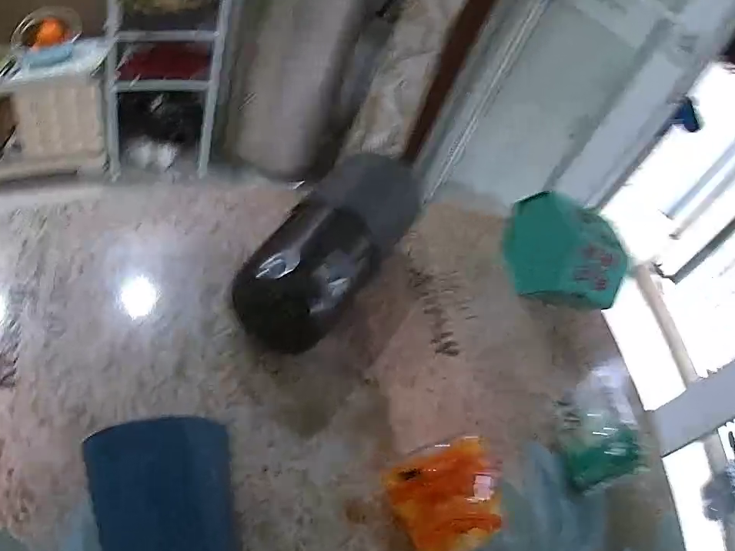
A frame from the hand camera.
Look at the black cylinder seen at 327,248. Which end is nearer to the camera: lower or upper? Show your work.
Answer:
Ends: upper 400,161; lower 256,339
Axis, lower to upper (right, down, forward): (0.42, -0.61, 0.67)
Result: lower
